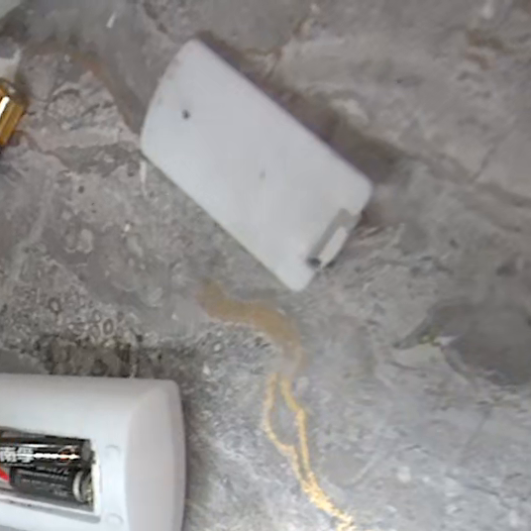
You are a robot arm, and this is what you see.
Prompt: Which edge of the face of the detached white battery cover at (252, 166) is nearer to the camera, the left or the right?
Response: right

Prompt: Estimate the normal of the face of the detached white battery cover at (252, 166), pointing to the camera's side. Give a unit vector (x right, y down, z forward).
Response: [-0.43, -0.05, -0.90]

